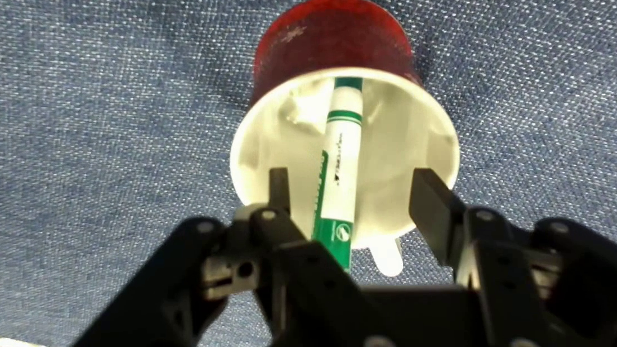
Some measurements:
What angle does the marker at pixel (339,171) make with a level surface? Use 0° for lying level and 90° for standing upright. 53 degrees
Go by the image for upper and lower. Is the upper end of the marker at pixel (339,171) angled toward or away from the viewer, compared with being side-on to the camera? away
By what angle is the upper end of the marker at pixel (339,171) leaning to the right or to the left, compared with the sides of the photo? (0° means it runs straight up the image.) 6 degrees right
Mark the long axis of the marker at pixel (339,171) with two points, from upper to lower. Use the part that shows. (350,77) and (329,267)
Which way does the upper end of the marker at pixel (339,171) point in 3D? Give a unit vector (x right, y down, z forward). [0.13, -0.96, 0.25]
